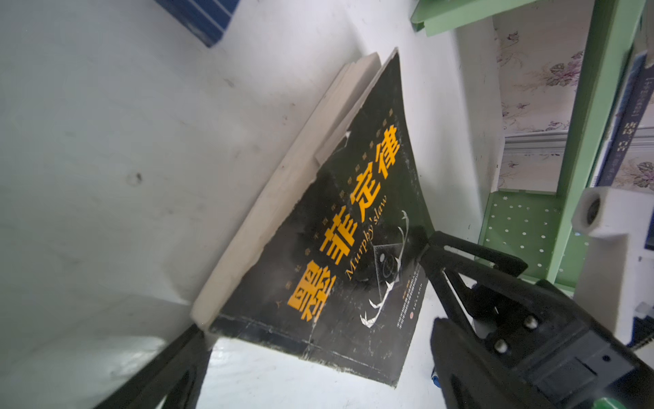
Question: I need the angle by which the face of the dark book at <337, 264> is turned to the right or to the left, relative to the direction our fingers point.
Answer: 44 degrees to the right

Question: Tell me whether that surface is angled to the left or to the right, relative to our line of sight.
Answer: To the right

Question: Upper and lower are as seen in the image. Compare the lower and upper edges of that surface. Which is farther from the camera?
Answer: The lower edge

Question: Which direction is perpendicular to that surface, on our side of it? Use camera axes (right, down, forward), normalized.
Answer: x=0.71, y=0.19, z=-0.68

